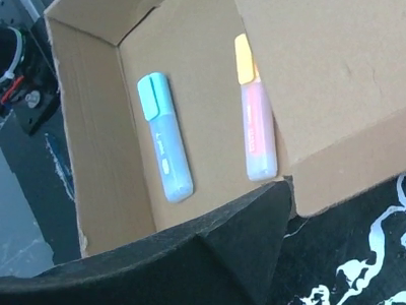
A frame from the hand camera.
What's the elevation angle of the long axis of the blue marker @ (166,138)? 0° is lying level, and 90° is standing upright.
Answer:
4°
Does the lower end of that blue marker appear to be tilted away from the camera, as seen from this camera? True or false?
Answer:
False
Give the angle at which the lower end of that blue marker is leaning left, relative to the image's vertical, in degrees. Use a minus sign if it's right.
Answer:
-15
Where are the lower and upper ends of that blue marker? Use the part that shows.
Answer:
(183,200) and (148,73)
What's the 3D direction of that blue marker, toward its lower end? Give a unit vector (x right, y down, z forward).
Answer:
[0.24, 0.89, -0.39]
